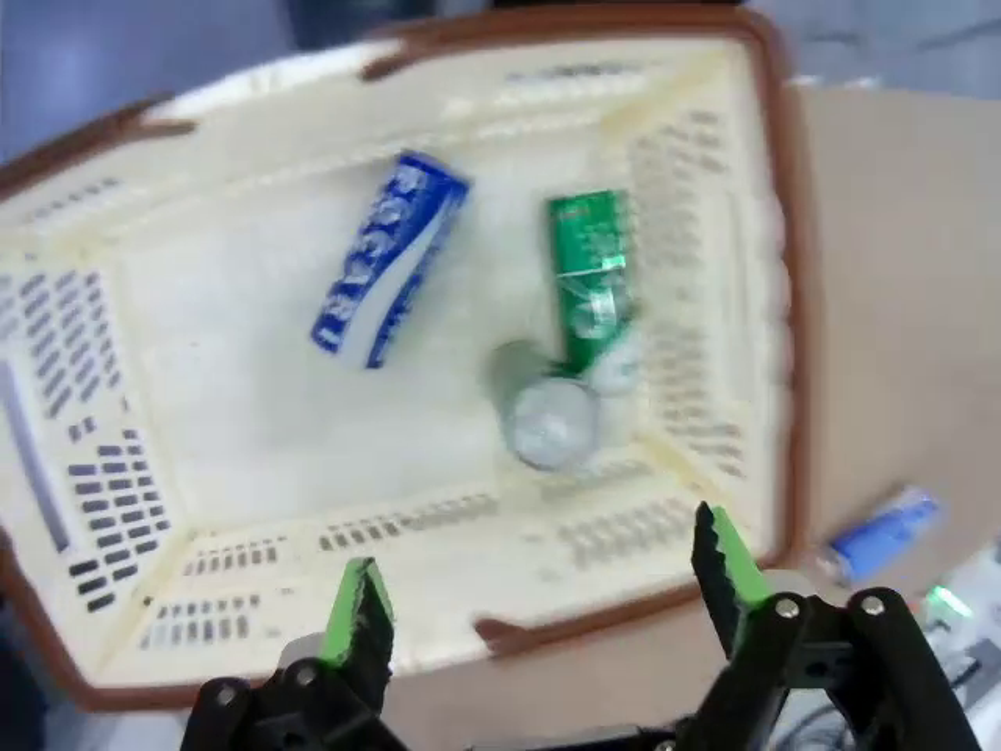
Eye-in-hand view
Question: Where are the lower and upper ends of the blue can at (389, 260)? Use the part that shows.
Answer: (337, 358) and (444, 164)

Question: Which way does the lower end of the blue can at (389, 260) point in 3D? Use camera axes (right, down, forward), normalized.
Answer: [-0.49, 0.86, 0.11]

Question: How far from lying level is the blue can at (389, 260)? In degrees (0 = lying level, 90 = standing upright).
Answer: 1 deg

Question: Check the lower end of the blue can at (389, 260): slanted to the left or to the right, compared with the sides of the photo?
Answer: to the left

